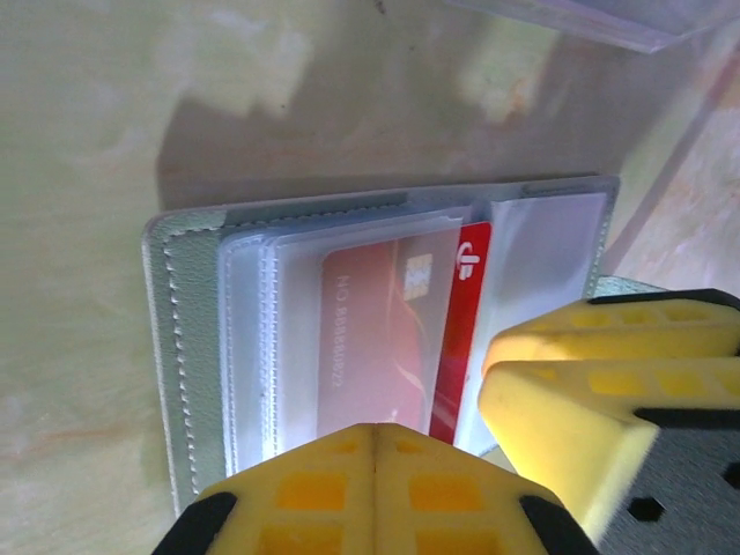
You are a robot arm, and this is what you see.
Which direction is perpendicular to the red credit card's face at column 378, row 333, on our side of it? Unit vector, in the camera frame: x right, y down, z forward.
x=0.63, y=0.30, z=-0.71
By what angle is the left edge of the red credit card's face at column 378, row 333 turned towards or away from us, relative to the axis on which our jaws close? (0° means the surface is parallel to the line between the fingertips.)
41 degrees towards
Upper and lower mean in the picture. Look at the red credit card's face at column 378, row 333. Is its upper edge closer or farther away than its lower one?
Closer
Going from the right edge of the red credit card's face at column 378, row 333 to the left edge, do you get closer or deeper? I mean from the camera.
Closer
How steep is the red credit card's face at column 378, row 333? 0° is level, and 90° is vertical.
4 degrees
